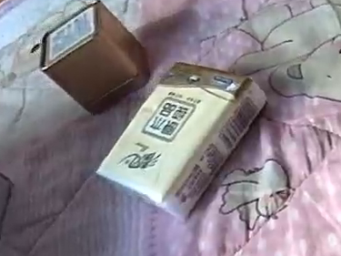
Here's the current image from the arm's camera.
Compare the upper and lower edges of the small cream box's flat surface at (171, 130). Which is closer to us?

lower

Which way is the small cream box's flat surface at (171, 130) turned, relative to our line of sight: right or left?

left

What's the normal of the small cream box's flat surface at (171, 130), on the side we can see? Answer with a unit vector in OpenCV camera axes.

(-0.52, -0.54, -0.66)

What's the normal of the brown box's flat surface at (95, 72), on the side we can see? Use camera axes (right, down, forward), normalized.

(0.07, 0.60, -0.80)

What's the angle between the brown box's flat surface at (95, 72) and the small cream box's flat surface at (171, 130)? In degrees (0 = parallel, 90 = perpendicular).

81 degrees

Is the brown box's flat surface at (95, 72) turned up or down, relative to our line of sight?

down

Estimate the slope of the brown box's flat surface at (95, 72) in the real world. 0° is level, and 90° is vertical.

86 degrees

